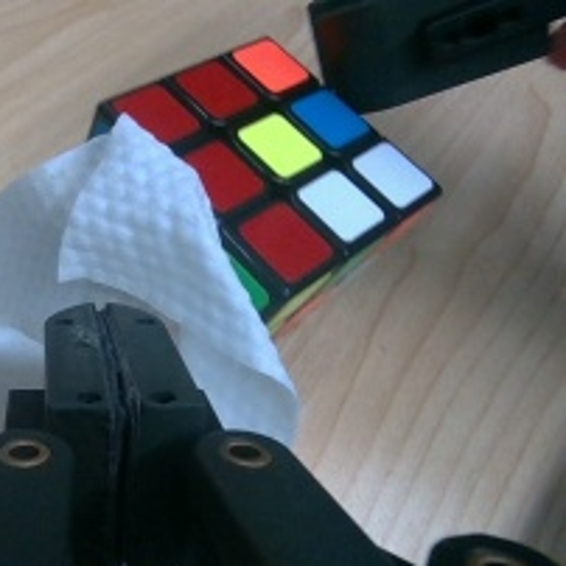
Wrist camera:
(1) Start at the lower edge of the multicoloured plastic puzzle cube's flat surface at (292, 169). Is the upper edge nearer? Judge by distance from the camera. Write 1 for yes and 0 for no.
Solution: 0
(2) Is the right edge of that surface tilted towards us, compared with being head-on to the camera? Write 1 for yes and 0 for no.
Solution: 0
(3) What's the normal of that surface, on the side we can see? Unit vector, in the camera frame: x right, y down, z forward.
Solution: [0.44, -0.53, -0.73]
